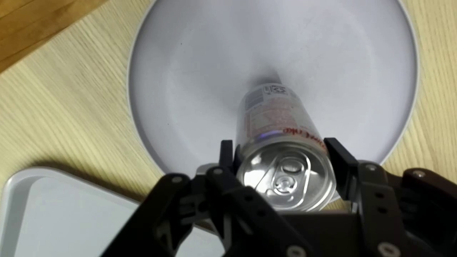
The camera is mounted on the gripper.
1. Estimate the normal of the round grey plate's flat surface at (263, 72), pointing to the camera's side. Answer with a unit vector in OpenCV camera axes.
(-0.06, 0.38, -0.92)
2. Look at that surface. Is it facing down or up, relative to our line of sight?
down
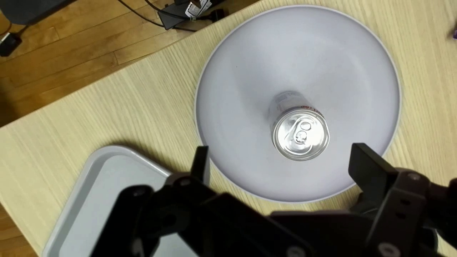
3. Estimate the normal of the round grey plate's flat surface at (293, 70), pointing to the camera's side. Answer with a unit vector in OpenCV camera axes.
(-0.11, 0.25, -0.96)
